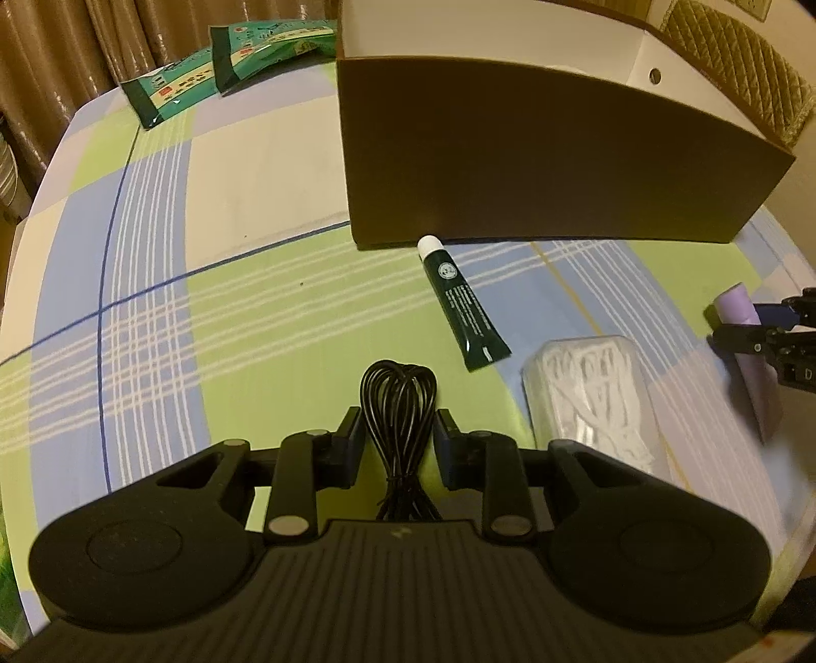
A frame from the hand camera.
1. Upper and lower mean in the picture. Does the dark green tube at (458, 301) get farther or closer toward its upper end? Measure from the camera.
Farther.
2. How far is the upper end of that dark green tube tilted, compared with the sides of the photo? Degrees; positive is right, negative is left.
-27
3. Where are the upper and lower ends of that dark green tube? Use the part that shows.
(424, 236) and (491, 366)
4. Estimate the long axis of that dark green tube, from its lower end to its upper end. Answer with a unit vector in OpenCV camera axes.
[-0.38, -0.86, 0.34]
